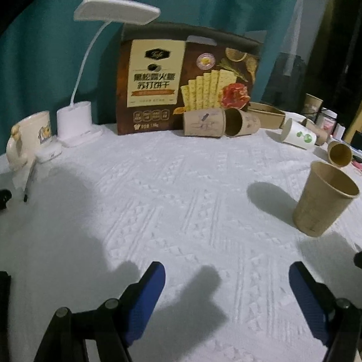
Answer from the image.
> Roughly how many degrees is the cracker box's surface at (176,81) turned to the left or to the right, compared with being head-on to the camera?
To the right by 14°
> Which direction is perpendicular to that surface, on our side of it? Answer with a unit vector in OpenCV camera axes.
(0.30, 0.56, -0.78)
